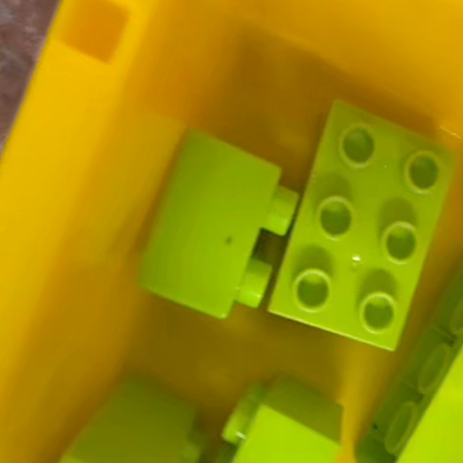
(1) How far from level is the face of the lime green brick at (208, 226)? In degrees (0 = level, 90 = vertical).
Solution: 2°.
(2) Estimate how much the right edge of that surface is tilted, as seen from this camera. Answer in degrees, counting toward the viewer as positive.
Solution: 4
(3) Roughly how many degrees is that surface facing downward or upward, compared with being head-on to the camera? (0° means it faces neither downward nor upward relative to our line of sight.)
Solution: Down by 2°.
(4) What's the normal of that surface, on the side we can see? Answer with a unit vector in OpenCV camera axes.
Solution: x=-0.04, y=0.04, z=-1.00
